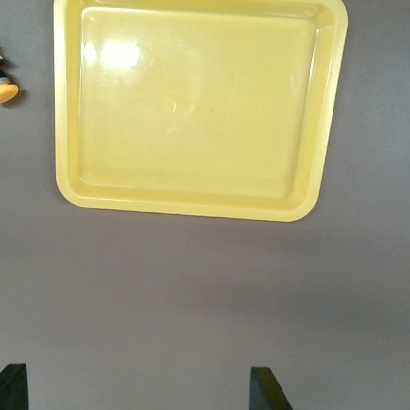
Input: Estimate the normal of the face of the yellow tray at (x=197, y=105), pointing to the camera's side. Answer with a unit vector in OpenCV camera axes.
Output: [0.06, 0.19, -0.98]
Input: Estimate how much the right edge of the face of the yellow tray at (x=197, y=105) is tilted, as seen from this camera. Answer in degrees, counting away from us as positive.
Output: 2
